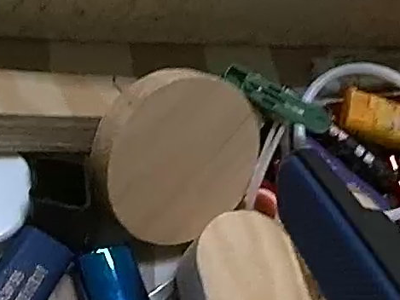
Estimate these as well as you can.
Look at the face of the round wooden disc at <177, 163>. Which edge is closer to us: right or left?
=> The left edge
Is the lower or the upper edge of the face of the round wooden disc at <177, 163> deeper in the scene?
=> The lower edge
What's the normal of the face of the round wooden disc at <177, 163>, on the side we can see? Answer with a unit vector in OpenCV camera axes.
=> x=0.54, y=0.24, z=-0.81
